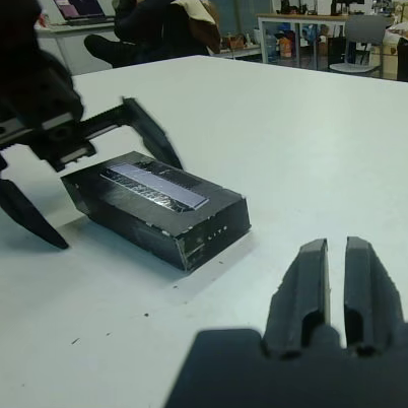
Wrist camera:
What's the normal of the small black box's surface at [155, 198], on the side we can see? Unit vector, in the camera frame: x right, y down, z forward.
(-0.22, -0.82, -0.52)
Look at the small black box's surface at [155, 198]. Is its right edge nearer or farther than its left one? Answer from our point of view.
Nearer
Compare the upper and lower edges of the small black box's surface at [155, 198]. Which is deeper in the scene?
Upper
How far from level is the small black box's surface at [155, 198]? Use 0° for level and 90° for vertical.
3°
